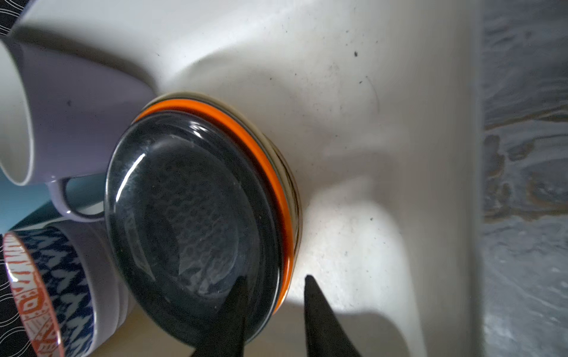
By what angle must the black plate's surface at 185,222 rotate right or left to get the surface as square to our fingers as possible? Turn it right by 19°.
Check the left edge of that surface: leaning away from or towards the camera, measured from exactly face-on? Away.
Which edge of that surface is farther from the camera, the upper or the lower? Lower.
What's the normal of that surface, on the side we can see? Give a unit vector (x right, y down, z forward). x=-0.26, y=0.12, z=-0.96
